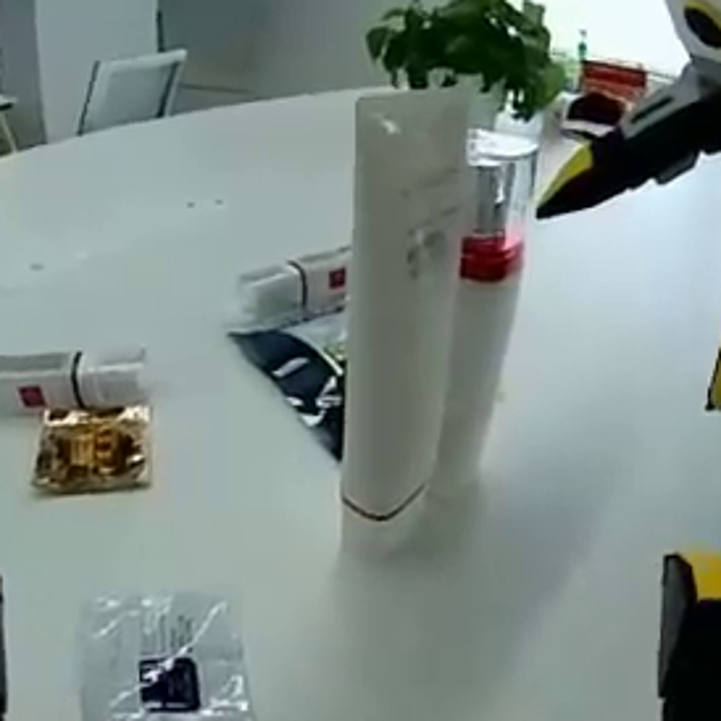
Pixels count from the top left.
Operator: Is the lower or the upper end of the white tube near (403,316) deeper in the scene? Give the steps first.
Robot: Ends: upper (420,87); lower (377,545)
Axis, lower to upper (right, down, forward): [0.05, -0.85, -0.52]
Result: lower
